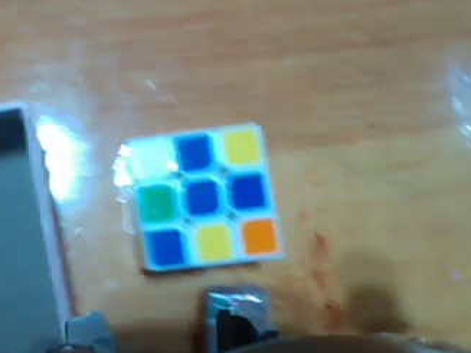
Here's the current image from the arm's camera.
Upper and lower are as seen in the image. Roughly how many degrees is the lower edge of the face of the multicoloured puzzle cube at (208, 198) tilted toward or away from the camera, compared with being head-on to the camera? 3 deg toward
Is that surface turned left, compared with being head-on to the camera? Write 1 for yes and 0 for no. 0
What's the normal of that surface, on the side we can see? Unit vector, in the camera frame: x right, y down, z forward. x=0.24, y=-0.08, z=-0.97
